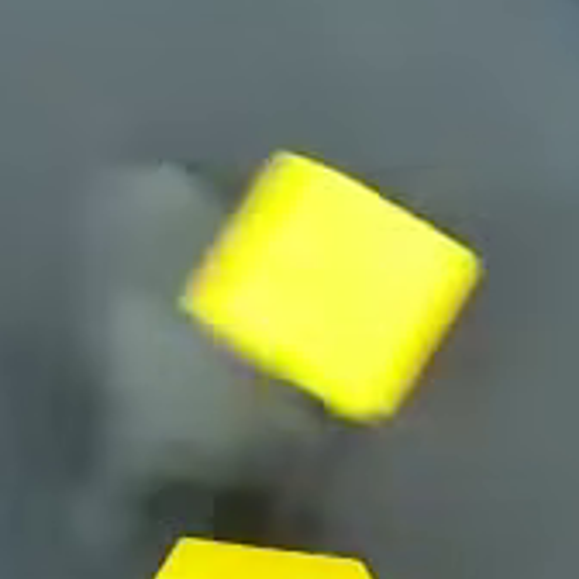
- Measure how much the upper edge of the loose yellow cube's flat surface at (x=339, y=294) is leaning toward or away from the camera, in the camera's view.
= 11 degrees away.
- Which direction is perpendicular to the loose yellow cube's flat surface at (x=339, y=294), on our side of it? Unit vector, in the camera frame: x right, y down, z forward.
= [-0.04, -0.20, -0.98]
